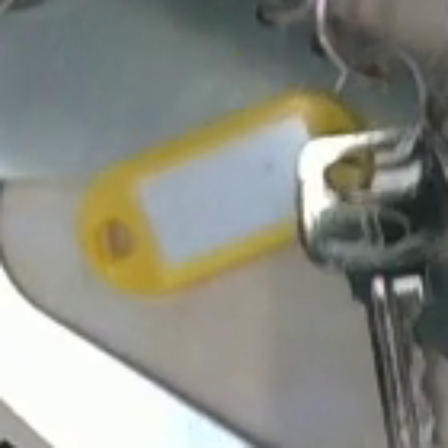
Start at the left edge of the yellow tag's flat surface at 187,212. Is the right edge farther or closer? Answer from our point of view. Closer.
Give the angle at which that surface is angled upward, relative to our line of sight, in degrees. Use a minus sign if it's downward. 0
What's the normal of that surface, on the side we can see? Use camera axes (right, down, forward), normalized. (-0.26, 0.00, -0.96)
